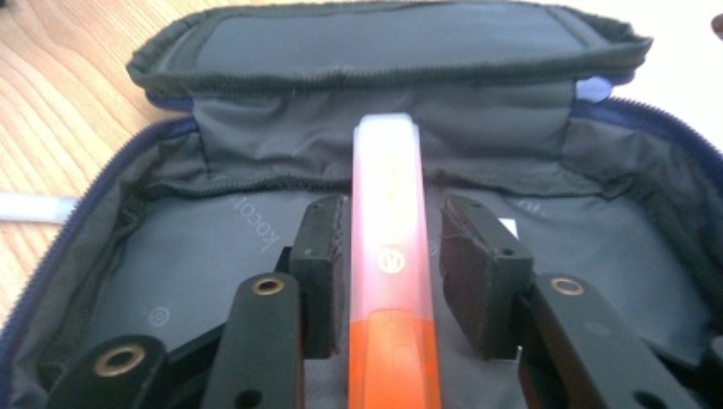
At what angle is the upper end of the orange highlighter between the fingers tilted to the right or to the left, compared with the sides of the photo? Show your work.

Ends: upper (385, 115); lower (396, 408)
Result: 2 degrees to the left.

